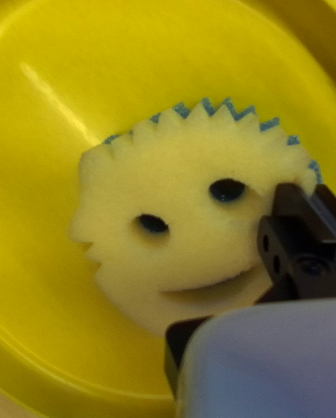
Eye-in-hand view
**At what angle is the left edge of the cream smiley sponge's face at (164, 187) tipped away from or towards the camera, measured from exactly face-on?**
7° away from the camera.

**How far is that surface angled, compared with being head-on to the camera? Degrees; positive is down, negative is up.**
21

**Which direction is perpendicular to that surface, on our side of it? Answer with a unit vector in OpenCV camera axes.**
x=-0.11, y=0.40, z=-0.91

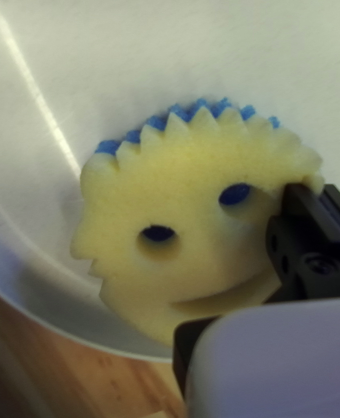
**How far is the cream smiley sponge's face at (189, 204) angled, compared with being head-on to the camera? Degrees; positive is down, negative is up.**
25

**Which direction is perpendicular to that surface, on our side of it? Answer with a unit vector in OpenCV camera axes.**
x=0.02, y=0.43, z=-0.90

